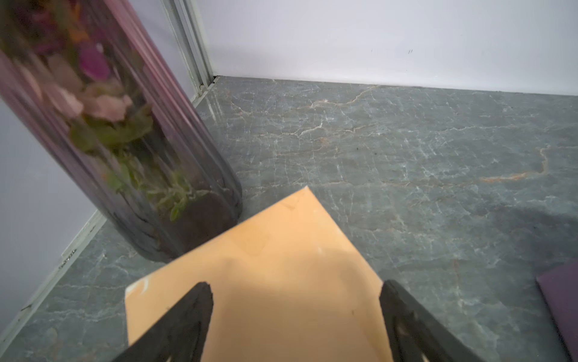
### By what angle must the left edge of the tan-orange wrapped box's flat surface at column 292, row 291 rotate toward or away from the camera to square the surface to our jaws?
Turn it 2° toward the camera

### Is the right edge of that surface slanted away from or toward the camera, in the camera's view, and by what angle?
2° toward the camera

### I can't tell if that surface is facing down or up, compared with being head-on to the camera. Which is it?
Up

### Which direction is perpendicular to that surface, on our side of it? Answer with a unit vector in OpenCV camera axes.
x=-0.04, y=-0.63, z=-0.77

